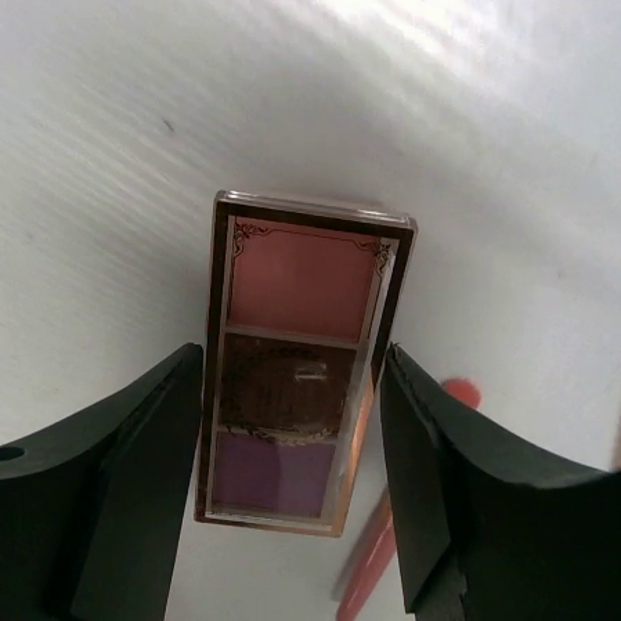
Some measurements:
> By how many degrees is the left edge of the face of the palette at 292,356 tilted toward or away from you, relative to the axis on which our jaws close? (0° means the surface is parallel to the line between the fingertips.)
Toward by 1°.
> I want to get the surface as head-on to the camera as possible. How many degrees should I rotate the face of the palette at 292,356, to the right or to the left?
Turn it right by 1°.
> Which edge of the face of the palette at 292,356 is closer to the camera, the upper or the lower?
Upper.
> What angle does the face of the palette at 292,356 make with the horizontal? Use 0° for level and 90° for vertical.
3°.
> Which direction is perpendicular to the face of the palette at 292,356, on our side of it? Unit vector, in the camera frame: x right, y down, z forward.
x=0.01, y=0.44, z=-0.90
